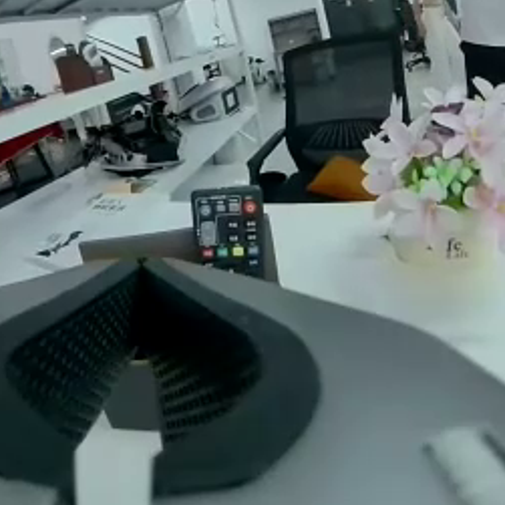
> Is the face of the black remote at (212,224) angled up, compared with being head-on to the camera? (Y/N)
N
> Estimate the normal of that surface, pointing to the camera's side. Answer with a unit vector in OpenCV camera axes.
(0.08, 0.35, -0.93)
